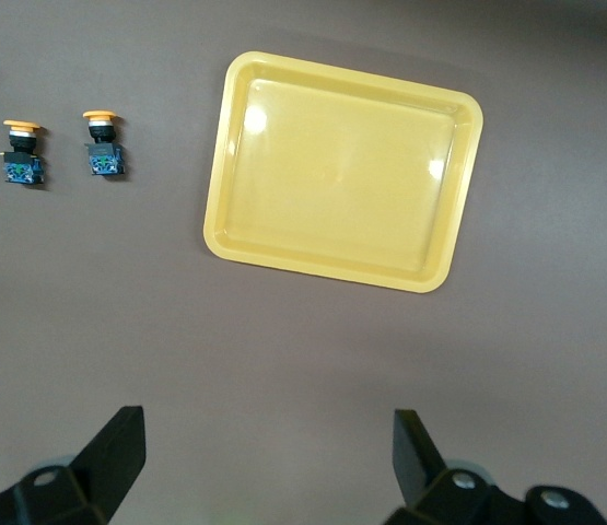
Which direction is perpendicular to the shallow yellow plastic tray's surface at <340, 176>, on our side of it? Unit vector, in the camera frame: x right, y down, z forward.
x=0.02, y=0.16, z=-0.99
